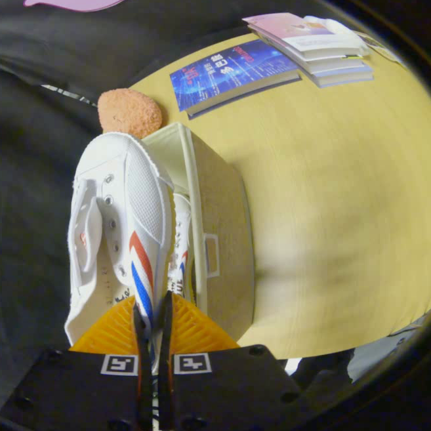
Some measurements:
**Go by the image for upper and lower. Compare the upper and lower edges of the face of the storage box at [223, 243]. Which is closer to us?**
Lower

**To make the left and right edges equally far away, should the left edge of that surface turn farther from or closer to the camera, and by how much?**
Turn it farther from the camera by 69°

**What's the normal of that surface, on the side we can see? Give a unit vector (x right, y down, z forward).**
(0.92, -0.17, -0.37)

